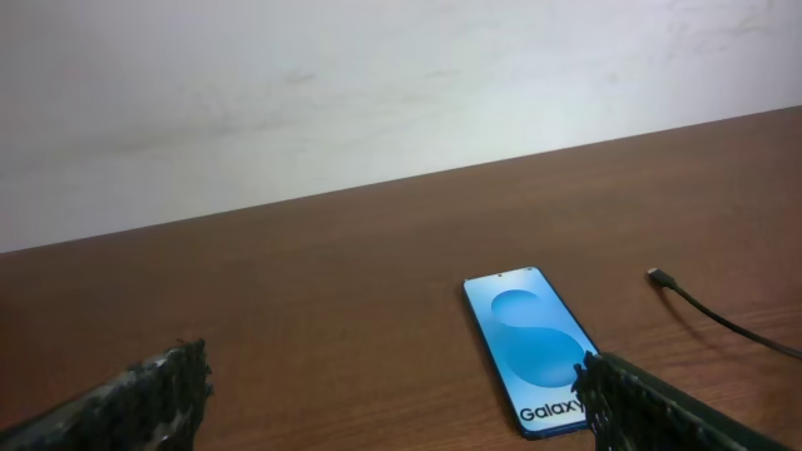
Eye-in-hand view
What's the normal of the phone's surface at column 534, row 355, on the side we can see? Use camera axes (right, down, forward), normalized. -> x=-0.16, y=-0.85, z=-0.49
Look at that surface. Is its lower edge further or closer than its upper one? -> closer
